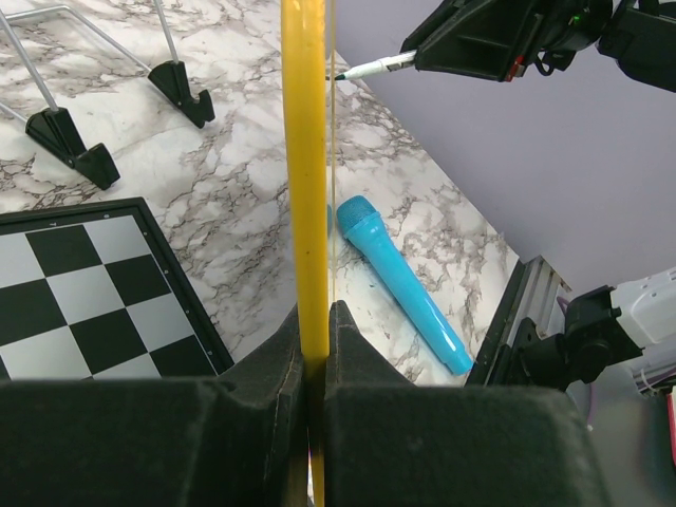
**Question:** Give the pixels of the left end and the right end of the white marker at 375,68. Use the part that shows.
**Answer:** 335,78 and 416,57

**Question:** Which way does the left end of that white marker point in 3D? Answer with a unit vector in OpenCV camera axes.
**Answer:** x=-0.89, y=0.35, z=-0.27

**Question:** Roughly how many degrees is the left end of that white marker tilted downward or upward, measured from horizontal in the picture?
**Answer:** Down by 15 degrees.

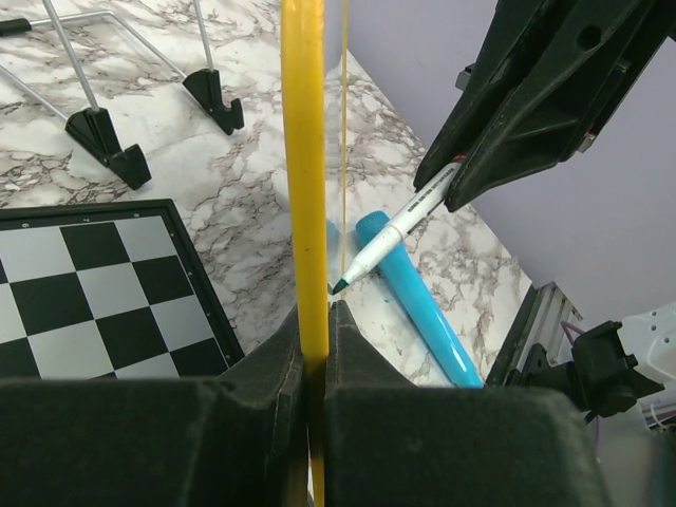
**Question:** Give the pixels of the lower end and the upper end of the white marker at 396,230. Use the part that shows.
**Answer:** 333,294 and 463,162

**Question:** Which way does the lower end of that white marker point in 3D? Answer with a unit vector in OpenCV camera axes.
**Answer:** x=-0.69, y=0.67, z=-0.27

